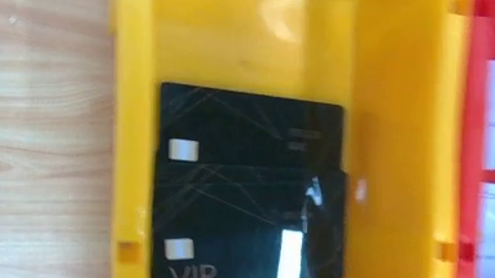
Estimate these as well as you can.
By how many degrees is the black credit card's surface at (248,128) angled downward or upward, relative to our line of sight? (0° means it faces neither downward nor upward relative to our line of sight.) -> 8° up.
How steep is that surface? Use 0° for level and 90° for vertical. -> 1°.
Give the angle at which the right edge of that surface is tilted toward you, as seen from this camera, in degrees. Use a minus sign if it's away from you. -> -15
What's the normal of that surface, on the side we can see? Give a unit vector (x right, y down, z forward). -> x=0.25, y=-0.12, z=-0.96
